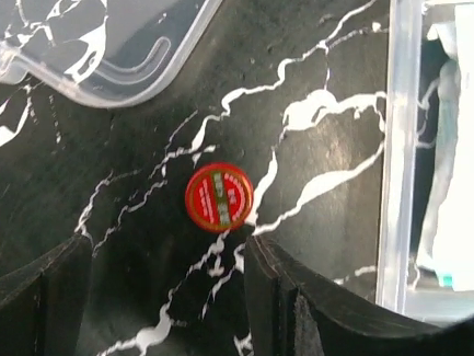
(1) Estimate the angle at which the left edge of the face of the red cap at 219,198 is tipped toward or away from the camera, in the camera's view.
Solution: 3° away
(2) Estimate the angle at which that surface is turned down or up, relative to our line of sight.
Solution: 8° down
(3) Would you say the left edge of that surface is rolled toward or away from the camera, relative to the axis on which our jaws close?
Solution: away
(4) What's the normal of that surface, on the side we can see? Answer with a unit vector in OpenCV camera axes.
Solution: [-0.02, 0.08, -1.00]
